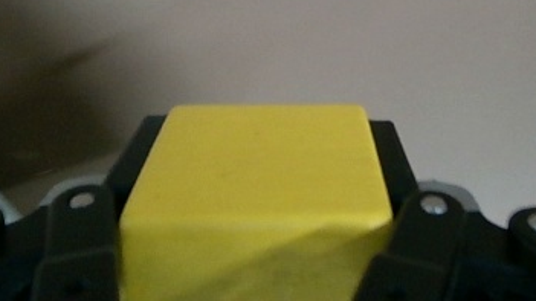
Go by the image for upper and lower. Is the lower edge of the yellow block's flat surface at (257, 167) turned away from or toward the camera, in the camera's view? toward
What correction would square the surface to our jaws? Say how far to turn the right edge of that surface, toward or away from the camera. turn it toward the camera by 2°
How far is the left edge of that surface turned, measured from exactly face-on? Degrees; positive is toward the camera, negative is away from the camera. 0
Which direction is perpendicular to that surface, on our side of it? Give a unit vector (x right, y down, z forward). [0.00, -0.85, -0.52]
